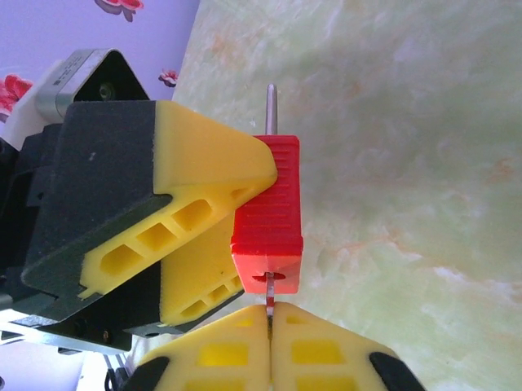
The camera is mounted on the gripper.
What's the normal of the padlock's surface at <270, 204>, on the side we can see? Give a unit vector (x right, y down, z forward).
(-0.09, -0.51, -0.86)
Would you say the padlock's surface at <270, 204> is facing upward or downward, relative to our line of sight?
up
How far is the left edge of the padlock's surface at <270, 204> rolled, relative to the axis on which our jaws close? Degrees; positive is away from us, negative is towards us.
4
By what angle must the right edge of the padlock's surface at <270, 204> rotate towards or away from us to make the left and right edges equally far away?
turn it away from us by 4°
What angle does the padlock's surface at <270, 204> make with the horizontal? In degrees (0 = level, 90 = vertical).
46°
